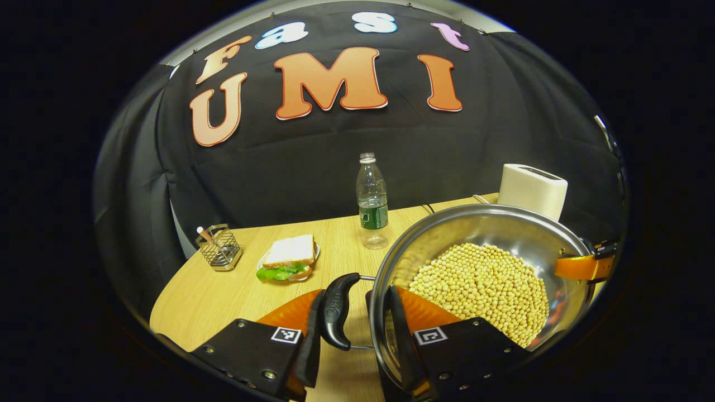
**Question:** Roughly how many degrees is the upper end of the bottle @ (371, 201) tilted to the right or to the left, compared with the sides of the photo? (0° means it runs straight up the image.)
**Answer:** To the left by 3°.

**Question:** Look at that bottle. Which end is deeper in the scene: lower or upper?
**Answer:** The lower end.

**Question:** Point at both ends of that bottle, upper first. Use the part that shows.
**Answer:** (368, 152) and (373, 249)

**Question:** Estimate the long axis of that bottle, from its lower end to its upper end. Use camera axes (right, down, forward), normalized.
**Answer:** x=-0.06, y=-0.98, z=-0.21

